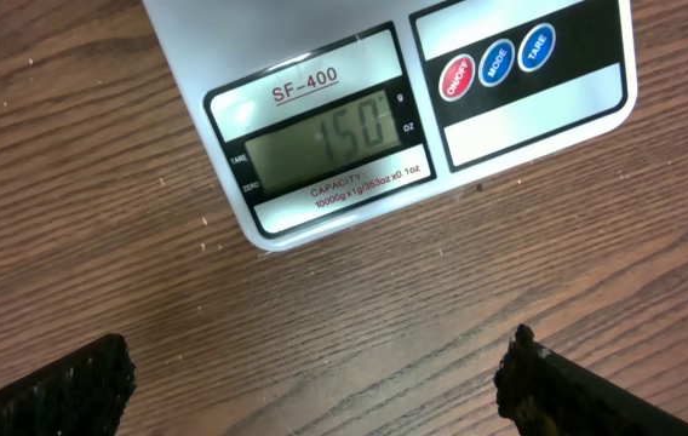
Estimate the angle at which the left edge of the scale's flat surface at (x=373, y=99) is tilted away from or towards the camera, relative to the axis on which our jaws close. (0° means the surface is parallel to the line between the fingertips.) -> 4° towards the camera
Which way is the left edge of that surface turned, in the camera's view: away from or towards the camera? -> Towards the camera
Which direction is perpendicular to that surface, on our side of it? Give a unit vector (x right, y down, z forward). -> [0.11, 0.28, -0.95]
